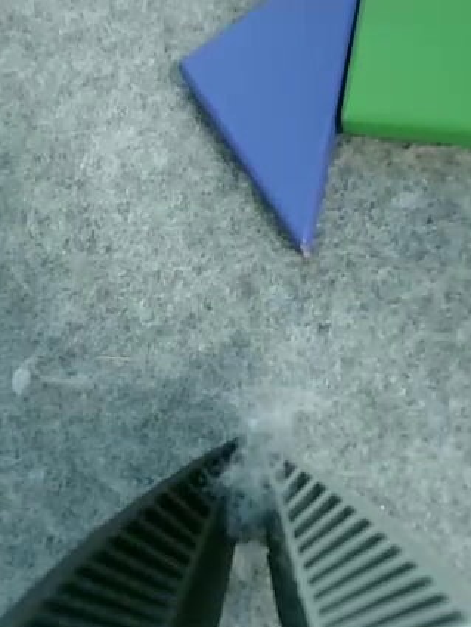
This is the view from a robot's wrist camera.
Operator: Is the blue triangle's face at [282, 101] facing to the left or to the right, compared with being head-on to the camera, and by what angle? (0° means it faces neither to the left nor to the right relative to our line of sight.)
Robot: 9 degrees left
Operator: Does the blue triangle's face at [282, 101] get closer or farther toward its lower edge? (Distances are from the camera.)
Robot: closer
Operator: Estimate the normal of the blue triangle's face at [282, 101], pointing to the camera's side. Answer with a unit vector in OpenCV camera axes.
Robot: (-0.21, -0.16, -0.96)
